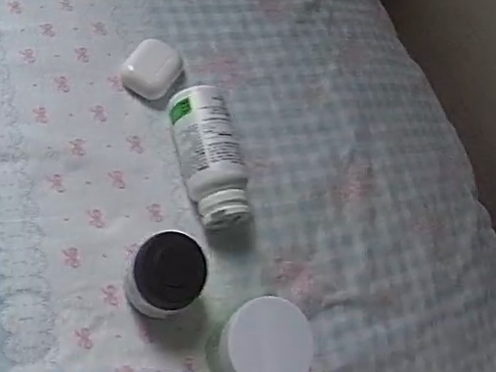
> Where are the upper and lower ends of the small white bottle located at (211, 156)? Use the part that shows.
(191, 86) and (229, 226)
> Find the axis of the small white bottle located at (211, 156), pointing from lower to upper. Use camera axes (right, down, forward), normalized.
(-0.25, -0.94, 0.23)
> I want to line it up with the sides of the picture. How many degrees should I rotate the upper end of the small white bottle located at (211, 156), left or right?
turn it right by 15°
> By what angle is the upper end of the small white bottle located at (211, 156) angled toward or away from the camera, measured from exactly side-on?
away from the camera by 17°
